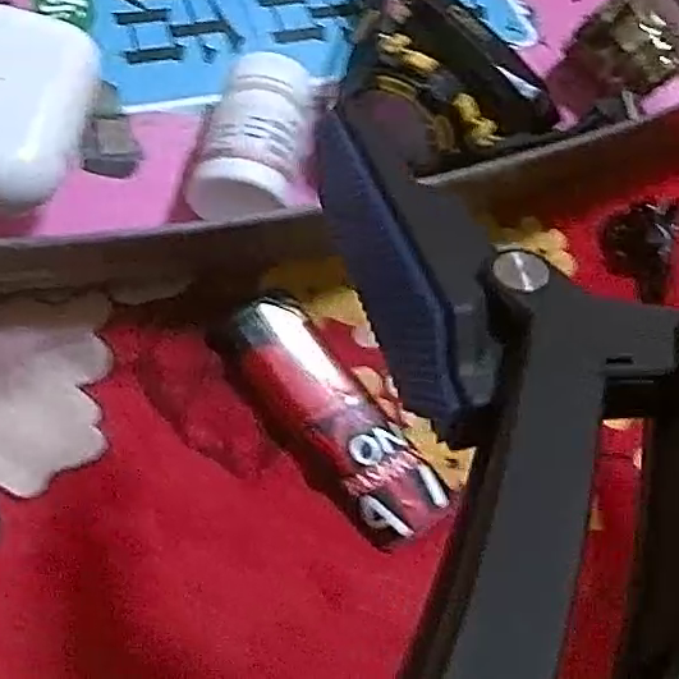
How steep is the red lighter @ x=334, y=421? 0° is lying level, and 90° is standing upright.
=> 3 degrees
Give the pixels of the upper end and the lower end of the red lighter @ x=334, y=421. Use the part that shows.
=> x=242, y=307 and x=428, y=530
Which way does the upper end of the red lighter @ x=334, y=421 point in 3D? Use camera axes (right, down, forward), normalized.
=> [-0.63, -0.77, 0.09]
